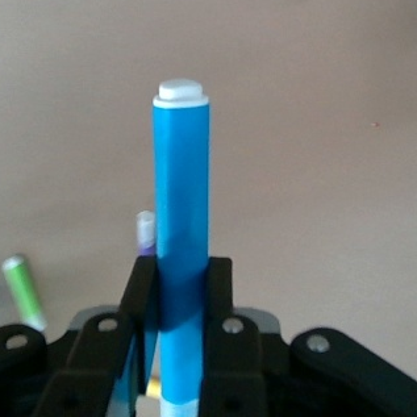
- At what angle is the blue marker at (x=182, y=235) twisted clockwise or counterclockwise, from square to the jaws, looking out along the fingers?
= CW by 2 deg
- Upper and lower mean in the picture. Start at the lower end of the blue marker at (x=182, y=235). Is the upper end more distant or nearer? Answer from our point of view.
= Nearer
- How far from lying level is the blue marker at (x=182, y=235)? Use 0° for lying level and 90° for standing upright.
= 19 deg
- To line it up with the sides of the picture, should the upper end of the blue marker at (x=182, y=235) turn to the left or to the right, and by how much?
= 0 deg
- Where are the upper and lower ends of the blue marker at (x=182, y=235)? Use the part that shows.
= (x=183, y=79) and (x=181, y=416)
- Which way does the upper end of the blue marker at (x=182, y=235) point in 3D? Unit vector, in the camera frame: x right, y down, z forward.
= [0.02, -0.90, -0.43]
